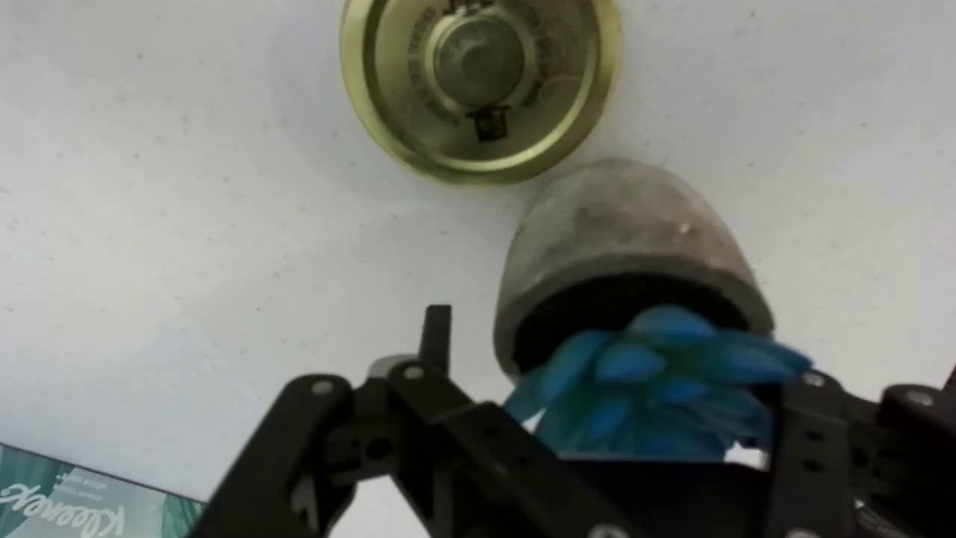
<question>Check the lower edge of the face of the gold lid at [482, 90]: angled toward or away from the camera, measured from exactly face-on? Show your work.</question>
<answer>Normal (right, down, forward): (0.02, 0.57, -0.82)
Result: away</answer>
